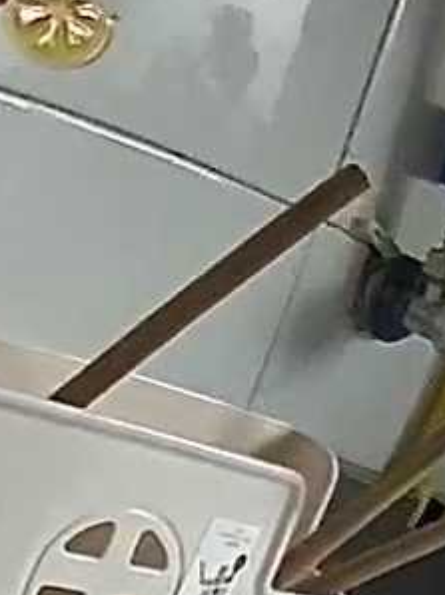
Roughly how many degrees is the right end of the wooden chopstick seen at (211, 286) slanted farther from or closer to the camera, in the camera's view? 2° farther.
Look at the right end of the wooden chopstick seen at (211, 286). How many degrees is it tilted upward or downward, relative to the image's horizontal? 37° up.
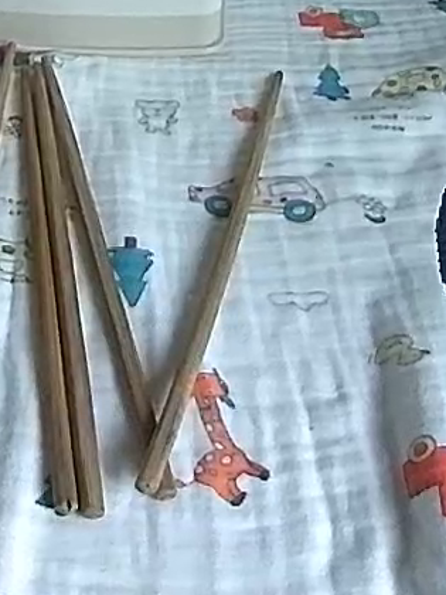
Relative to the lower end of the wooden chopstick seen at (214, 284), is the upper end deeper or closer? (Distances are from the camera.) Deeper.
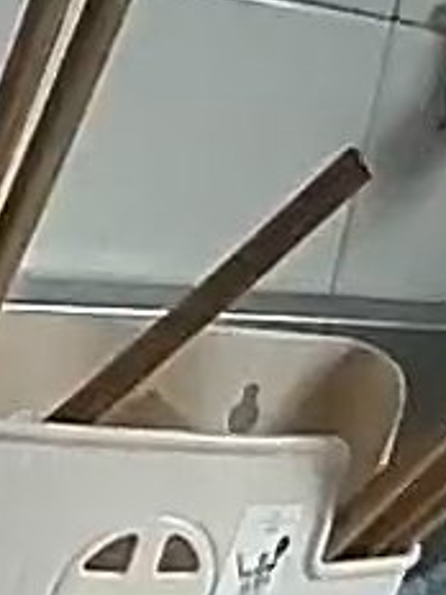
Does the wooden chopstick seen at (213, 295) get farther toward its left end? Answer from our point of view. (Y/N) Y
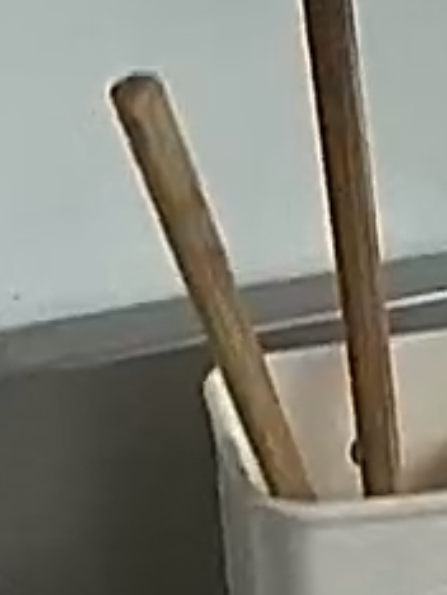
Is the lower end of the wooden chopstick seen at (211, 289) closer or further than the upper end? Further.
